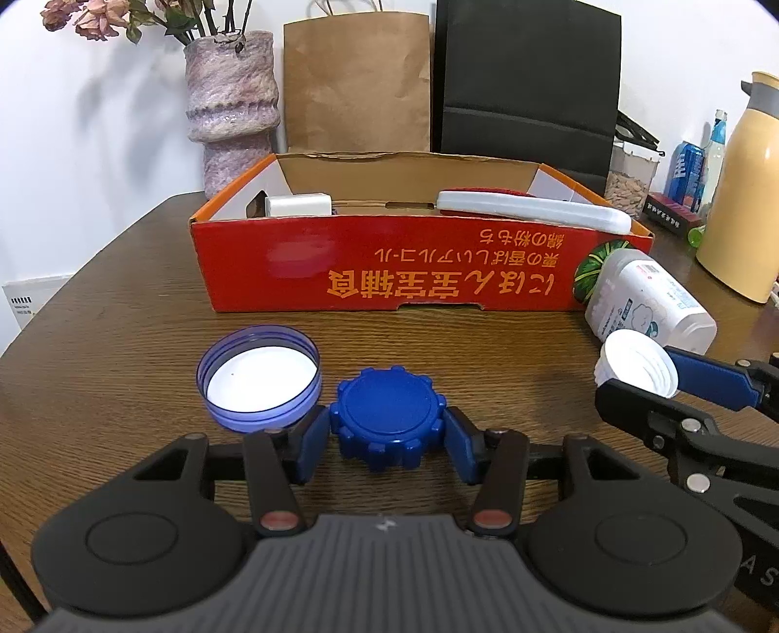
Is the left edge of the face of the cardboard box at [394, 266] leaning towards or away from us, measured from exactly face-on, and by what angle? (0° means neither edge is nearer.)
Towards us by 4 degrees
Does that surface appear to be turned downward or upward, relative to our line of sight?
Downward
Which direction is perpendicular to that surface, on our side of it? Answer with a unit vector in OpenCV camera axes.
(0.04, 0.63, -0.77)
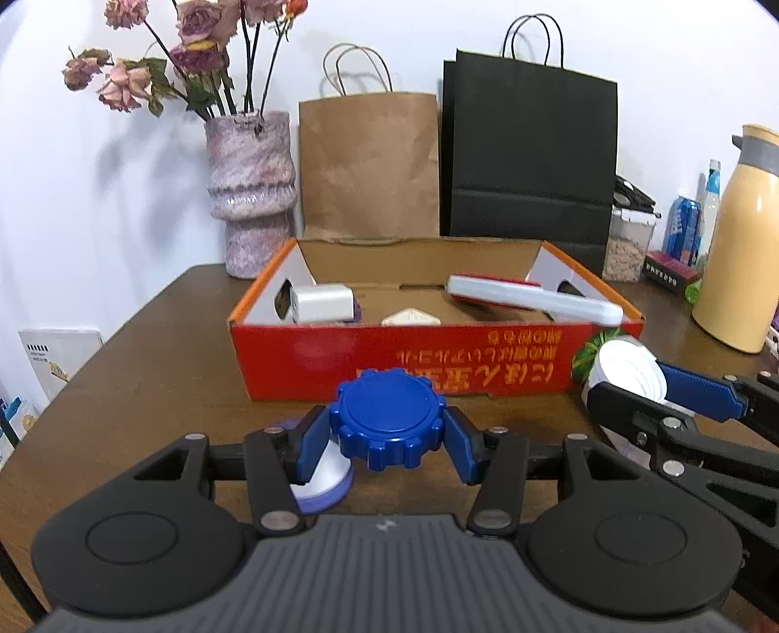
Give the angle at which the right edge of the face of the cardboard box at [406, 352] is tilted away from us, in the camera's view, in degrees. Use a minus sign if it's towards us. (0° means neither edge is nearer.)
5
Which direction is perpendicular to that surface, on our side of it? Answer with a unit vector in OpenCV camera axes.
(0.03, 0.51, -0.86)
